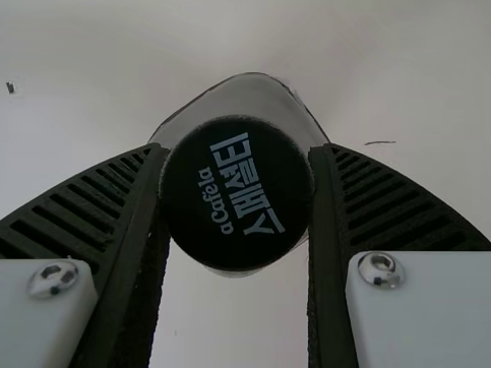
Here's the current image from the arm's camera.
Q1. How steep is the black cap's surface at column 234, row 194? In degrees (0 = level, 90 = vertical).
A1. 10 deg

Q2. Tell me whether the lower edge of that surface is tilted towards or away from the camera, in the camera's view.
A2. away from the camera

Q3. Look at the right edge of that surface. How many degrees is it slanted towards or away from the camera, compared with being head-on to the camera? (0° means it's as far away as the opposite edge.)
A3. towards the camera by 3 deg

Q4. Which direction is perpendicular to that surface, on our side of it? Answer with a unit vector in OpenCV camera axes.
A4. x=-0.03, y=0.24, z=-0.97

